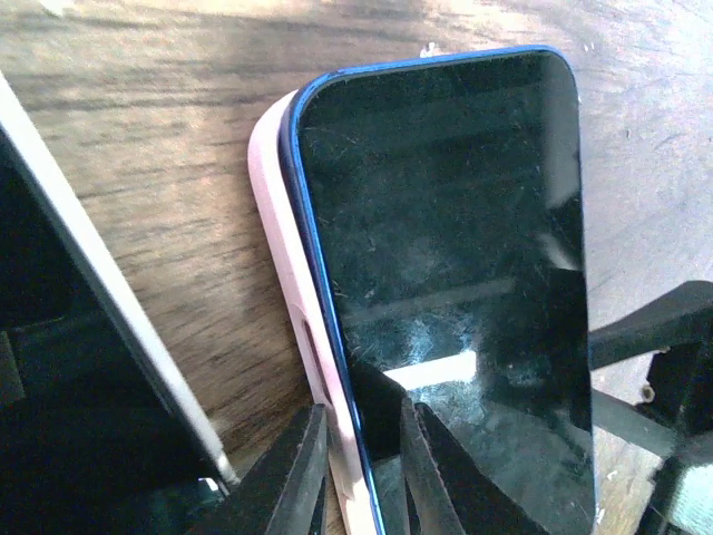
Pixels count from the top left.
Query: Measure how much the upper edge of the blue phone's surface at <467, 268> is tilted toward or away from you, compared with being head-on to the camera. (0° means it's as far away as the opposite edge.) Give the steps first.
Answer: Normal (right, down, forward): x=0.46, y=0.13, z=-0.88
Result: toward by 10 degrees
